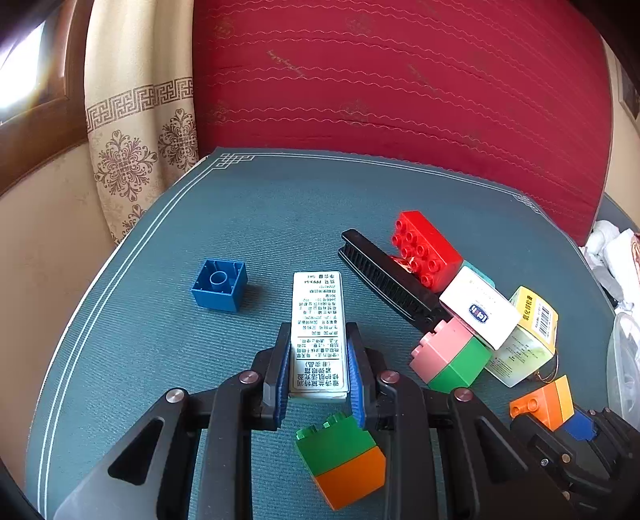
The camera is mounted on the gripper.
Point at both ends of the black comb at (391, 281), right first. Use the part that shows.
(440, 328) and (339, 236)
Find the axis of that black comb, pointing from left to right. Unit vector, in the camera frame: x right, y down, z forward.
(0.60, 0.60, -0.53)
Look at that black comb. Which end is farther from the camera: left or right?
Left.
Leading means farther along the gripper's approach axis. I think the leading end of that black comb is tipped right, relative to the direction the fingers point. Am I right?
Nope.
